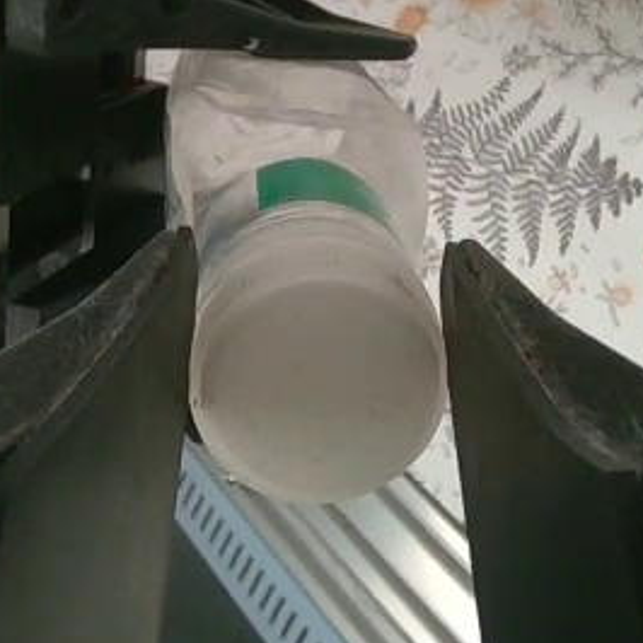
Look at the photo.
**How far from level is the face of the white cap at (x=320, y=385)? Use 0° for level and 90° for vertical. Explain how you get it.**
Normal (right, down, forward): (0.04, 0.40, -0.91)
Up: (-0.67, -0.10, -0.74)
Result: 53 deg

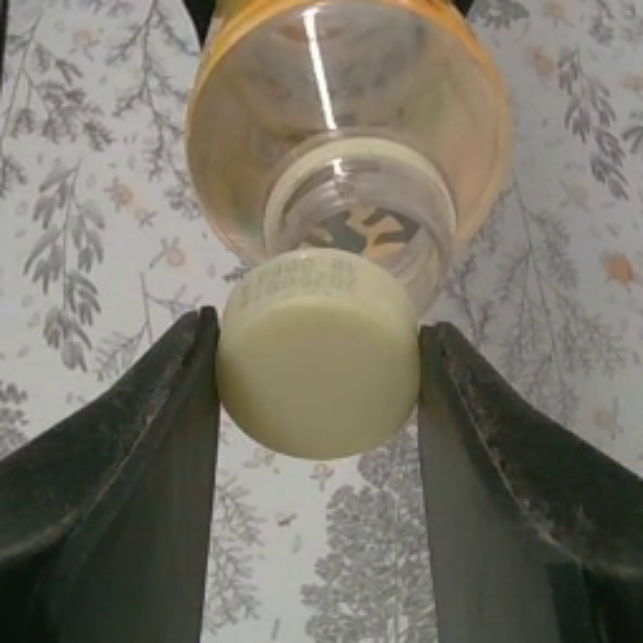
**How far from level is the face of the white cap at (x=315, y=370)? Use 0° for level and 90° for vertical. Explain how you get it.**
Normal (right, down, forward): (0.04, 0.51, -0.86)
Up: (0.24, -0.36, -0.90)
Result: 53 deg

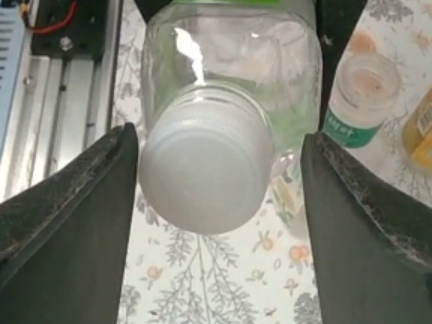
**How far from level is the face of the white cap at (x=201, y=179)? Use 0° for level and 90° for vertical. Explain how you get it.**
Normal (right, down, forward): (-0.09, 0.50, -0.86)
Up: (0.05, -0.41, -0.91)
Result: 55 deg

